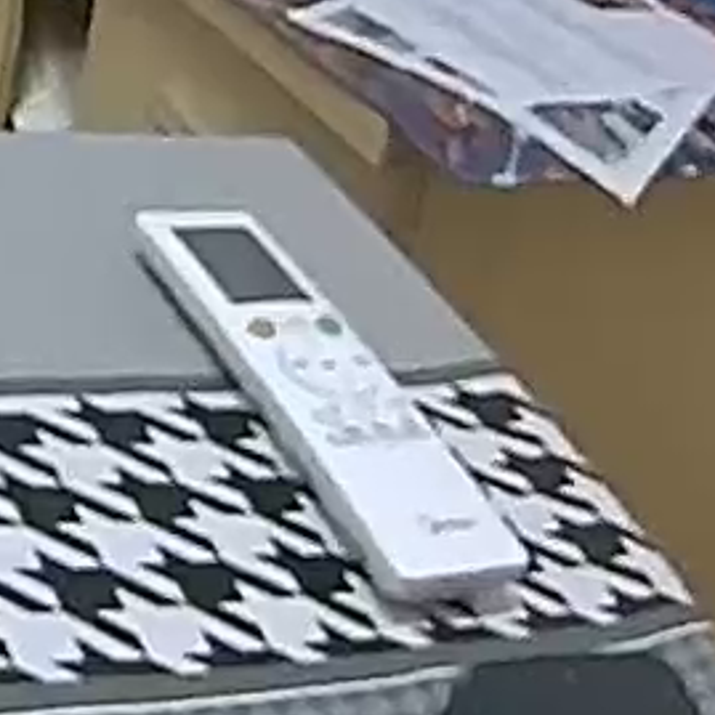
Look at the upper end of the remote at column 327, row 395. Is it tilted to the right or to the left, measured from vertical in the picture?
left

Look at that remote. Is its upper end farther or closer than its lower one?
farther

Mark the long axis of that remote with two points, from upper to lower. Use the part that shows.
column 161, row 193 and column 481, row 602

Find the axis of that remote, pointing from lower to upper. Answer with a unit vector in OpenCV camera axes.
[-0.51, -0.54, 0.67]

